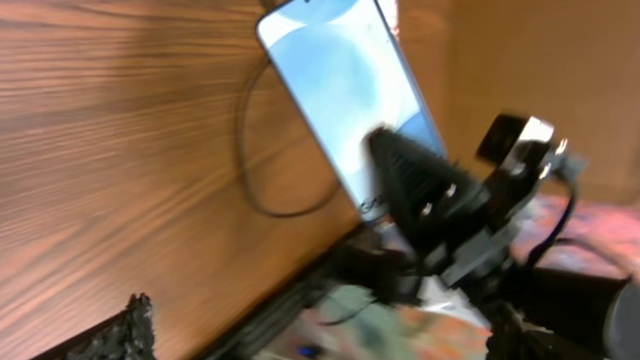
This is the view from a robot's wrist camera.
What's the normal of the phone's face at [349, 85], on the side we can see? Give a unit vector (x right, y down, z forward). (0.13, 0.28, -0.95)
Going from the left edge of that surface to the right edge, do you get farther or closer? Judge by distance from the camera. Farther.
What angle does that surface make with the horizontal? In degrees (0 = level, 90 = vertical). 45 degrees.
